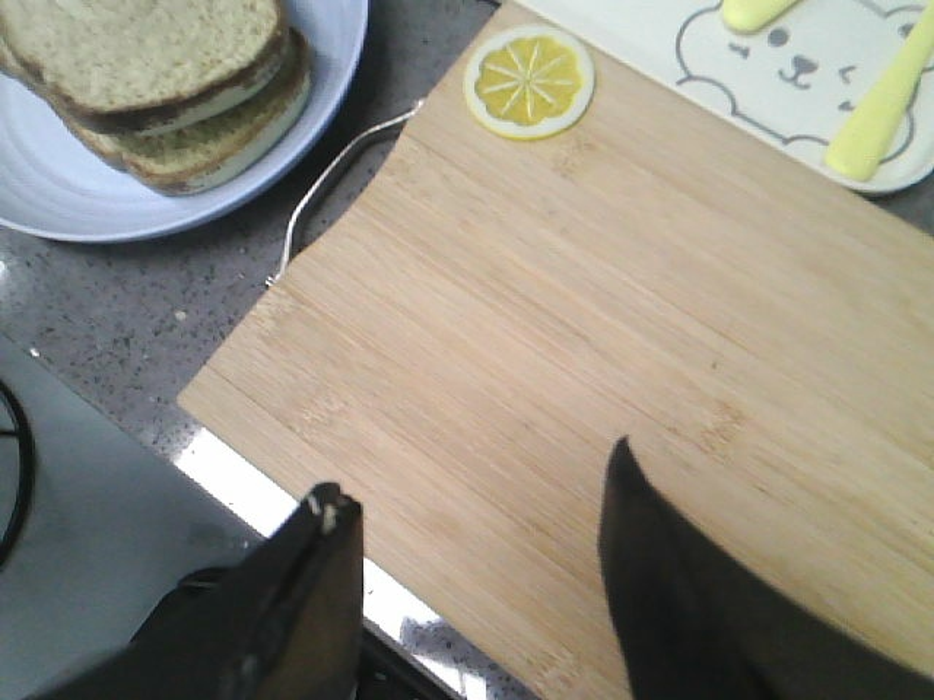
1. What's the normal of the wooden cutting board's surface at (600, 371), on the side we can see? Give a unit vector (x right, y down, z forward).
[-0.06, -0.27, -0.96]
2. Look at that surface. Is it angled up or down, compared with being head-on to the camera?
up
